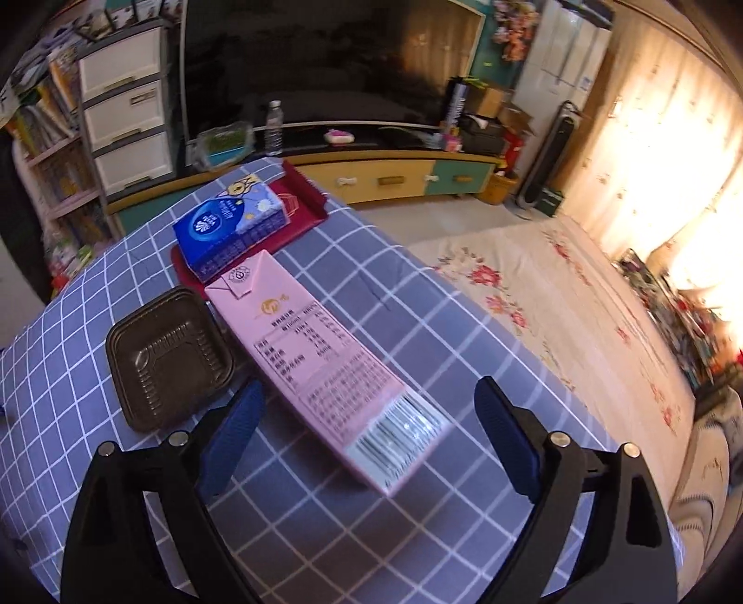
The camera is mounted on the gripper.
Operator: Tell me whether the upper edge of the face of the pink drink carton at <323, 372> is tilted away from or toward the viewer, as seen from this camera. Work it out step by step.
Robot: Normal (right, down, forward): x=0.10, y=-0.54, z=-0.83
Result: Away
